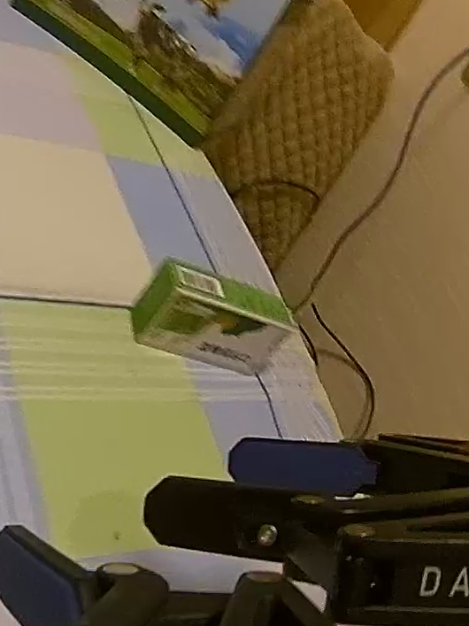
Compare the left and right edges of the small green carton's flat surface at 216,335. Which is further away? Right
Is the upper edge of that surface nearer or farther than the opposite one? Nearer
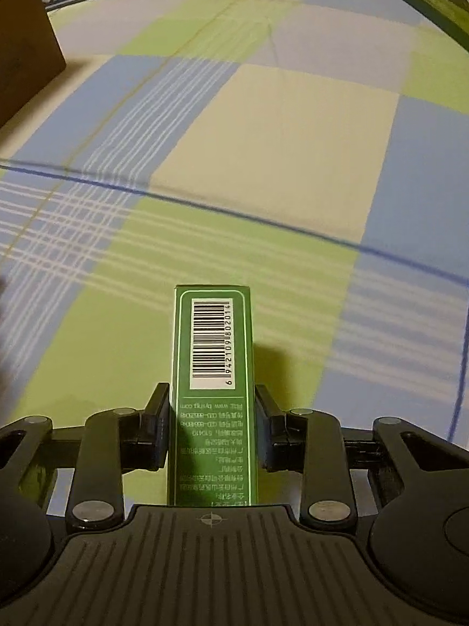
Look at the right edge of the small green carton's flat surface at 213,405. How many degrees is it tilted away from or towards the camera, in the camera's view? Towards by 2 degrees
